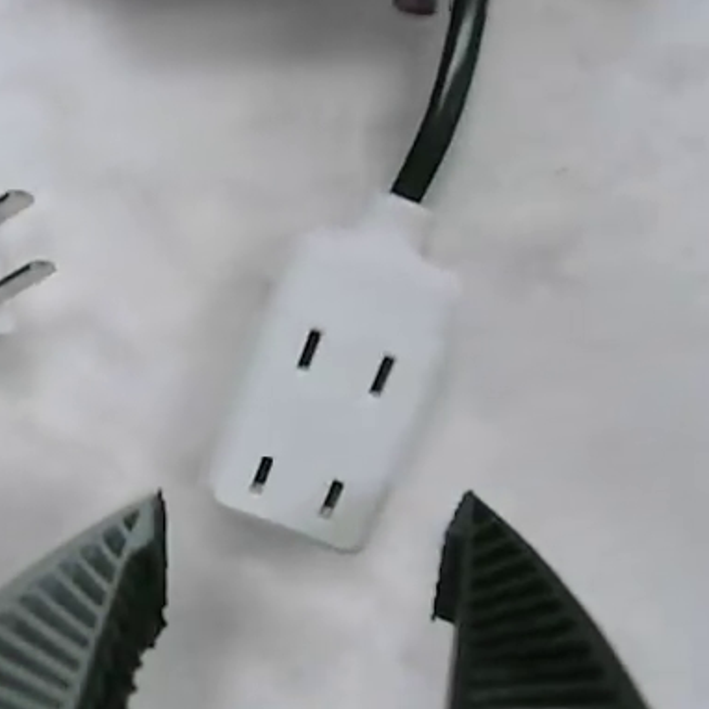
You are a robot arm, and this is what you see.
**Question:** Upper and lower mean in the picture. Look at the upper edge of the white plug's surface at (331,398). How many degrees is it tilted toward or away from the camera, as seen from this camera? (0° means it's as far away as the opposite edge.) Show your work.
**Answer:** Normal (right, down, forward): x=0.04, y=0.26, z=-0.96
Result: 18 degrees toward

